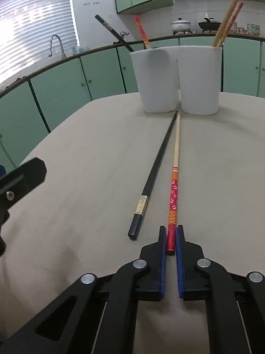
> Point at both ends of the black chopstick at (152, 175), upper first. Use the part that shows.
(177, 112) and (131, 239)
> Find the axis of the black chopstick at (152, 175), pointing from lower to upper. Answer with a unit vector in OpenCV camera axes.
x=0.32, y=-0.68, z=0.66
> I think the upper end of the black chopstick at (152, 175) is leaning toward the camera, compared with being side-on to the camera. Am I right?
no
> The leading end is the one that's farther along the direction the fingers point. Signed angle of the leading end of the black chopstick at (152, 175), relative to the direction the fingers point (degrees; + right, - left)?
11
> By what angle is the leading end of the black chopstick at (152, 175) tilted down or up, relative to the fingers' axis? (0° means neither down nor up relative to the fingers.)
up by 32 degrees
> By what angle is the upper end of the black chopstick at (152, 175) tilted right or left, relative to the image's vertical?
right by 20 degrees
